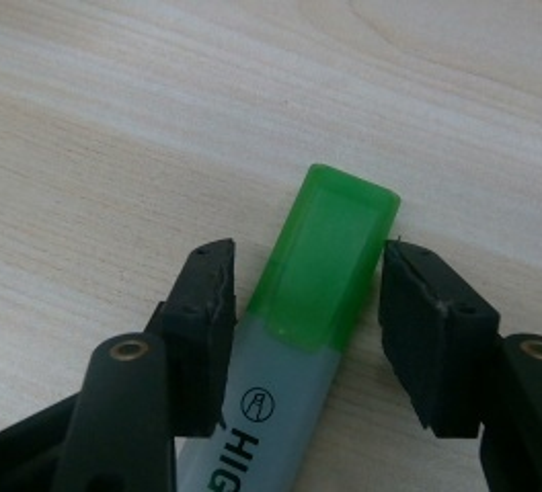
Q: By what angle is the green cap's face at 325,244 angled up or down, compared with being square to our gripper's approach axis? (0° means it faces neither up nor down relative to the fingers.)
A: Up by 38°
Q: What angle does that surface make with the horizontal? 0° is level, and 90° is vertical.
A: 11°
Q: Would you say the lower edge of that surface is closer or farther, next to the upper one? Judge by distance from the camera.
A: Closer
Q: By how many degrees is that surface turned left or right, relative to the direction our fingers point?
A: Left by 13°
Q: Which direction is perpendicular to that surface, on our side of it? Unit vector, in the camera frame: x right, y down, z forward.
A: [-0.17, -0.34, -0.93]
